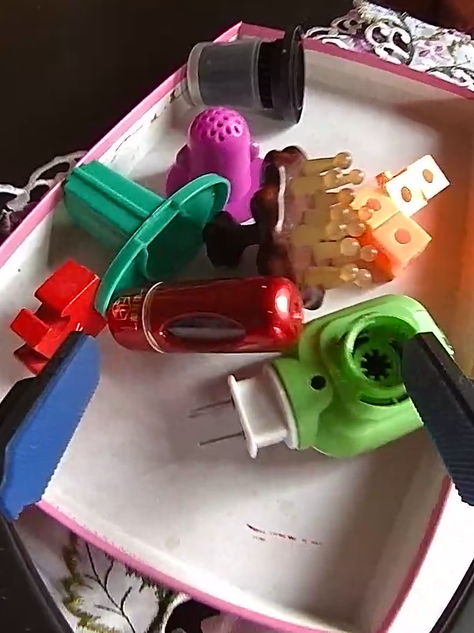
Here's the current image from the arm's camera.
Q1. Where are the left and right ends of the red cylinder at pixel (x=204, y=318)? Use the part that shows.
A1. (x=106, y=319) and (x=303, y=314)

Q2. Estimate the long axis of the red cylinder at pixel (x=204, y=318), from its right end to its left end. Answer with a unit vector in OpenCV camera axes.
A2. (-0.92, 0.04, 0.38)

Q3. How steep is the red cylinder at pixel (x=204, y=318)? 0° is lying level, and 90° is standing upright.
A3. 21 degrees

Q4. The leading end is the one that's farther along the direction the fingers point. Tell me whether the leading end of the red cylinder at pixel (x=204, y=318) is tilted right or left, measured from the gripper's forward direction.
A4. left

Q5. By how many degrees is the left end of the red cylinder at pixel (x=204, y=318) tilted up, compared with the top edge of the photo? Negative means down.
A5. -1

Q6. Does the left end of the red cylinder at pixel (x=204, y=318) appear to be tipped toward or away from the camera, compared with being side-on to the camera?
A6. away

